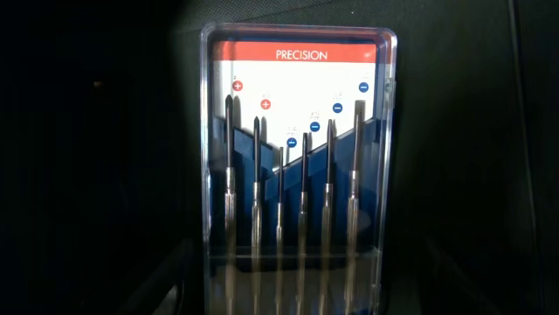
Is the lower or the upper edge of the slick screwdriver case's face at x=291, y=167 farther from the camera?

Lower.

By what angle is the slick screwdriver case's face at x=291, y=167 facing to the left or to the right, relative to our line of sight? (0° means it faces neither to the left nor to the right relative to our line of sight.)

Right by 5 degrees.

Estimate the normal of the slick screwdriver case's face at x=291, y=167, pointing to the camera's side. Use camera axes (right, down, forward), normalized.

[0.05, 0.12, -0.99]

